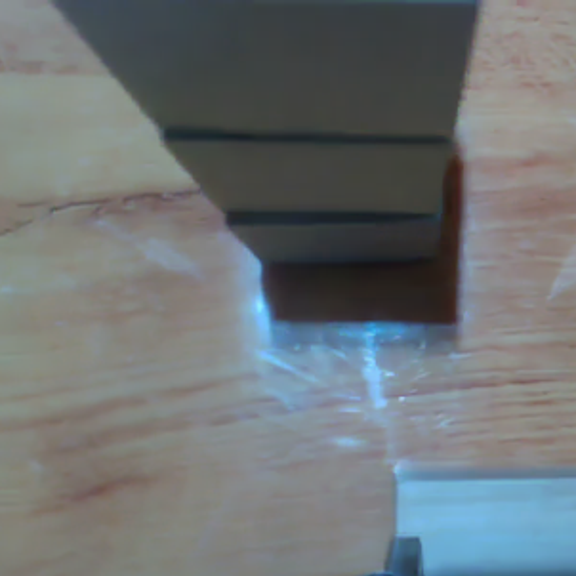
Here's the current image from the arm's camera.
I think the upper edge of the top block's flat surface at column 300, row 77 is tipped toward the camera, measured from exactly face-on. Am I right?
Yes.
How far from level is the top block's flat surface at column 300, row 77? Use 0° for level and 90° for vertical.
90 degrees.
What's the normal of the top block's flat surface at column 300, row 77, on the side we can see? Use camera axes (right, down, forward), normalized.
[-0.03, 0.99, -0.16]
